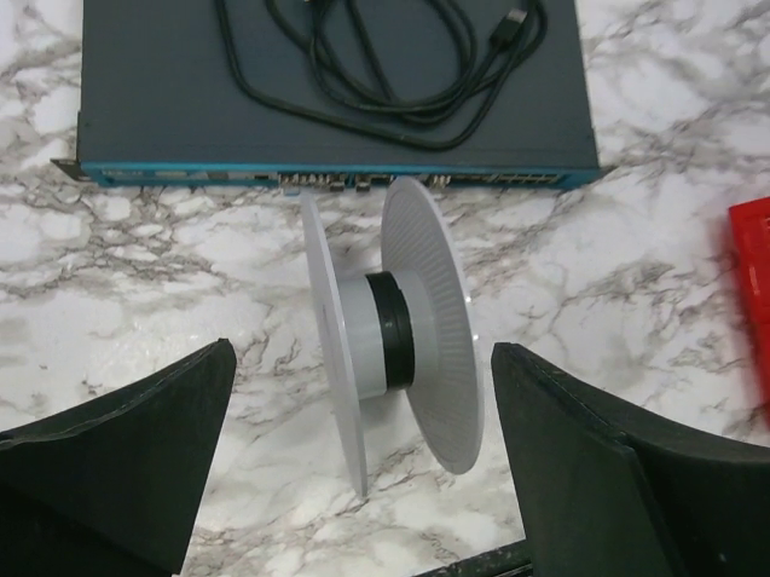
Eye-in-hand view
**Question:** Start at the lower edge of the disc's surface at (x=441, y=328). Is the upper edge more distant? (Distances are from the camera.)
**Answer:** no

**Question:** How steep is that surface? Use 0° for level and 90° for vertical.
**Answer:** 87°

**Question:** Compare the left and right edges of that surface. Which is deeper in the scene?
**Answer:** left

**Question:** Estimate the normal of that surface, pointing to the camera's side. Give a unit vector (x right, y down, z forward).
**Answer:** x=-0.96, y=0.13, z=-0.25

